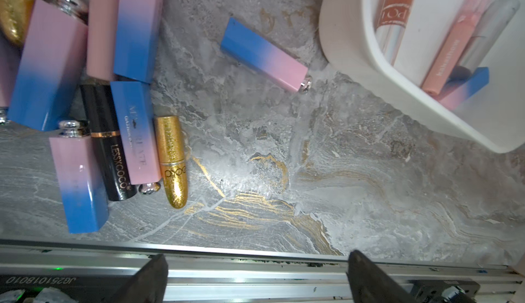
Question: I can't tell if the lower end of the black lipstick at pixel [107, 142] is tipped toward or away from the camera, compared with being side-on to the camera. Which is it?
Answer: Away.

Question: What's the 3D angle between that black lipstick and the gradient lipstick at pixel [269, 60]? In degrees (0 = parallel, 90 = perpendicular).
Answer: 62 deg.

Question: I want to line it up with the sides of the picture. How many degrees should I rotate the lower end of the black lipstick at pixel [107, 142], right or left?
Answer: Turn it 14 deg left.

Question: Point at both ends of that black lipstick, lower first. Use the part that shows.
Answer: [122, 200] and [91, 77]

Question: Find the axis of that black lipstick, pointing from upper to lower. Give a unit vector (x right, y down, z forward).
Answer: x=0.03, y=0.97, z=0.26

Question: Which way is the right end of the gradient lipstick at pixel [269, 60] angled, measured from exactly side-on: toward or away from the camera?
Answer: Away.

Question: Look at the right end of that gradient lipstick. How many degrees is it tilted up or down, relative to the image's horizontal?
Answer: 33 deg down.

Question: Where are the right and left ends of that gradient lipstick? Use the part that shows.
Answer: [309, 86] and [224, 32]

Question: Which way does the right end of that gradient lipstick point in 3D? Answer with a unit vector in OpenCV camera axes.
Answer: x=0.87, y=0.36, z=0.35

